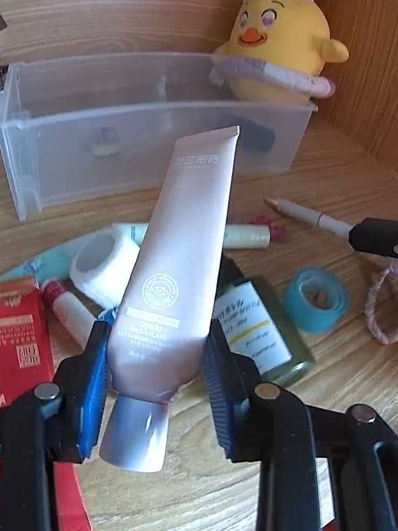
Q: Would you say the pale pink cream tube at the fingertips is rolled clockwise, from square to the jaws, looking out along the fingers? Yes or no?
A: yes
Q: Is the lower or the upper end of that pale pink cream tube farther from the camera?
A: the upper end
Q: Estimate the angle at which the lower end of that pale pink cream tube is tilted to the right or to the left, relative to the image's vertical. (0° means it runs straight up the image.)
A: to the left by 14°
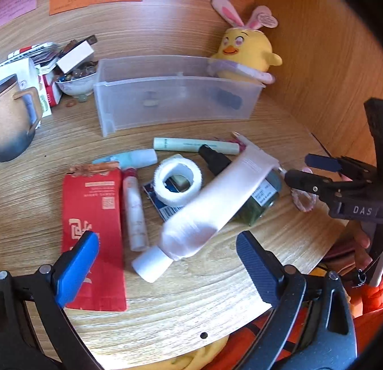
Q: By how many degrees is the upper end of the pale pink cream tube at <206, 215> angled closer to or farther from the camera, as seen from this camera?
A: farther from the camera by 21°
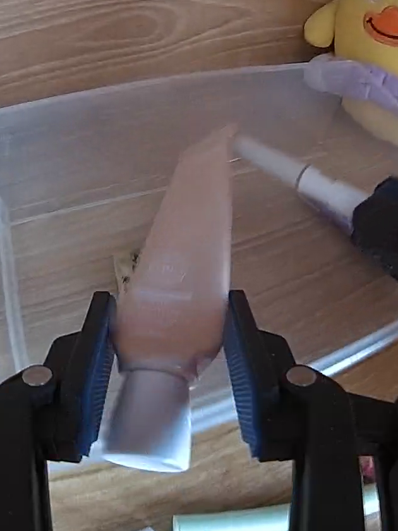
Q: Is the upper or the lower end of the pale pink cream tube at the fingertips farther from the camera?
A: the upper end
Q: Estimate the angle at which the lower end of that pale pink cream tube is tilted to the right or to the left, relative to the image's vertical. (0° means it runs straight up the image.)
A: to the left by 14°
